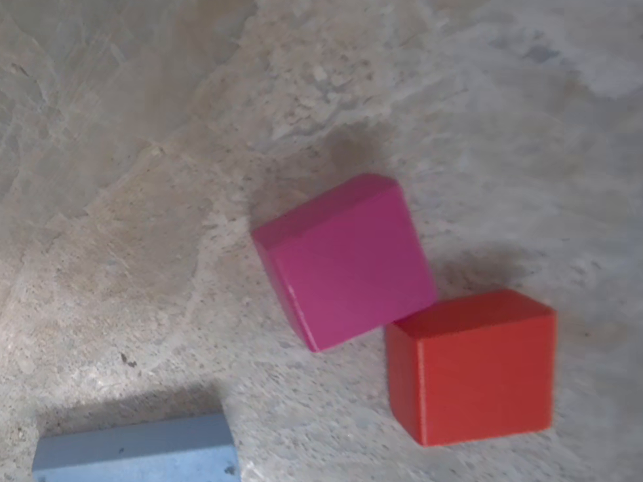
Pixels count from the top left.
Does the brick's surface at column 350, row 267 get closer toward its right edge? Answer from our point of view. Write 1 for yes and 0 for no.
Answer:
0
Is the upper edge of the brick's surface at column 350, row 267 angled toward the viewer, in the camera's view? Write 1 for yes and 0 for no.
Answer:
1
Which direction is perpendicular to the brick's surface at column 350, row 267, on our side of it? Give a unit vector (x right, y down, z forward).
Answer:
(0.38, 0.26, -0.89)
